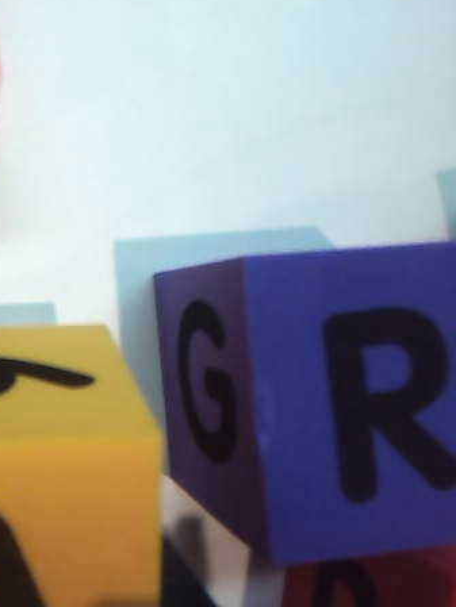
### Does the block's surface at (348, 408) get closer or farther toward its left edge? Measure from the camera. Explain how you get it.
Normal (right, down, forward): x=0.37, y=-0.01, z=-0.93
Result: closer

